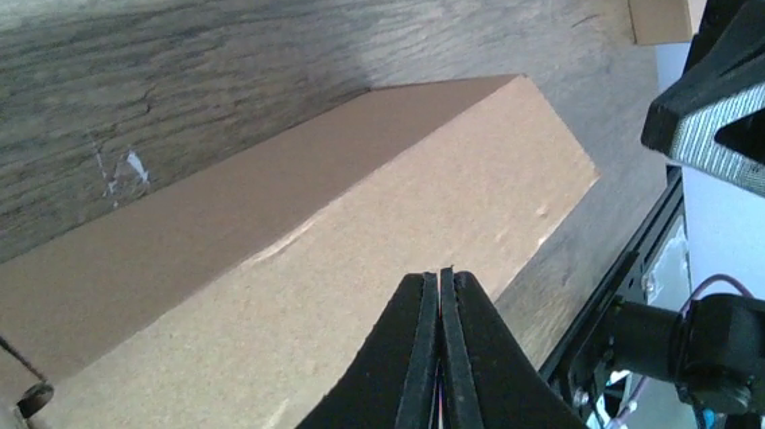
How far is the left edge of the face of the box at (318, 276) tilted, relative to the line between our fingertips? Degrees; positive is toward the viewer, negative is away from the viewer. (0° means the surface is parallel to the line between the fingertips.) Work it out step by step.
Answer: Normal (right, down, forward): [0.55, -0.26, -0.79]
Line between the fingertips: [0.99, 0.00, -0.11]
Result: 40
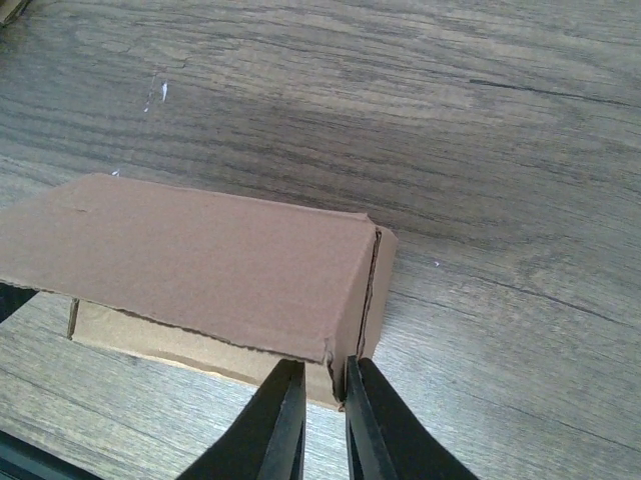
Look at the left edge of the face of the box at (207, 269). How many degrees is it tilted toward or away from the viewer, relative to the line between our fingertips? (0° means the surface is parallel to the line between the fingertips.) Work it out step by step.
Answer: Normal (right, down, forward): [0.04, -0.83, -0.56]
Line between the fingertips: [1.00, 0.00, -0.01]
Result: Toward by 3°
